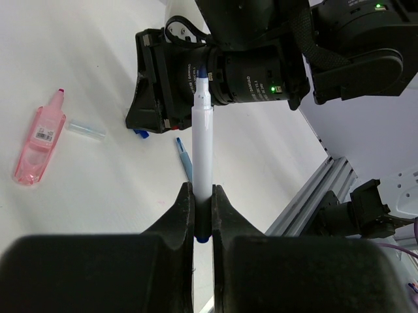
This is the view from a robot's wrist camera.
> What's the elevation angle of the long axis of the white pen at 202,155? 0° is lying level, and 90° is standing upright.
36°
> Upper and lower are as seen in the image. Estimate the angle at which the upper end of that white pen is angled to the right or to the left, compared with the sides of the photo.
0°
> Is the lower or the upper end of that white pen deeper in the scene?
Lower
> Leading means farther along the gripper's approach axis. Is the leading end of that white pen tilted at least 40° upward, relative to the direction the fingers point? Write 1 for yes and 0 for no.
1
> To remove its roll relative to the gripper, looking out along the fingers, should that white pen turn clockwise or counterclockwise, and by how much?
0°
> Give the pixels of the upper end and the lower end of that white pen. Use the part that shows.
202,67 and 203,242
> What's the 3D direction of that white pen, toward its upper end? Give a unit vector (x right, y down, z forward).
[0.01, -0.96, -0.30]
